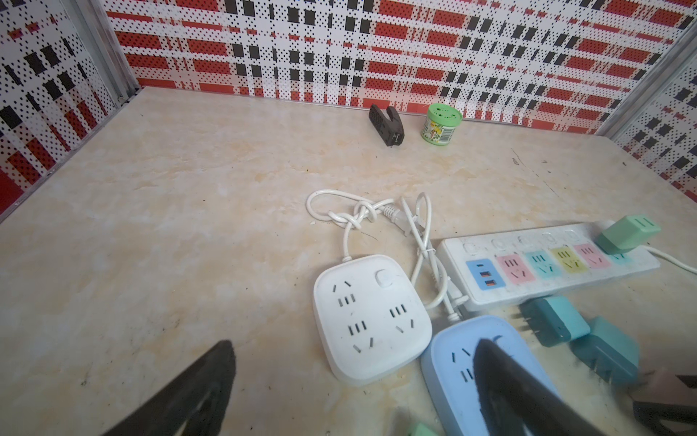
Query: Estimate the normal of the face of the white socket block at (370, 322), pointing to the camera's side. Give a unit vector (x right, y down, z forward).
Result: [0.13, -0.66, -0.74]
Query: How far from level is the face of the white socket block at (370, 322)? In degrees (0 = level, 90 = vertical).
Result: 0 degrees.
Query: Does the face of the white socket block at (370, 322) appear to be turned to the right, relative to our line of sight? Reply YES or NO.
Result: YES
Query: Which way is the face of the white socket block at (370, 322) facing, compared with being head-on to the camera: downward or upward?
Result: Up.
